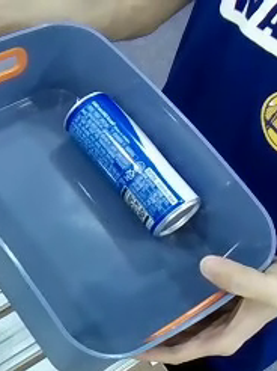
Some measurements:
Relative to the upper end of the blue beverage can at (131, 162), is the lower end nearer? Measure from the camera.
yes

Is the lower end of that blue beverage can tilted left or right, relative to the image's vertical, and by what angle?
39° right

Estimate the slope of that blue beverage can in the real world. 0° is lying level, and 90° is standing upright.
5°

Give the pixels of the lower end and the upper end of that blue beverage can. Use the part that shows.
(181, 226) and (78, 100)

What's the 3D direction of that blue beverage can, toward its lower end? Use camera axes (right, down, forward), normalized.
[0.59, 0.76, -0.29]

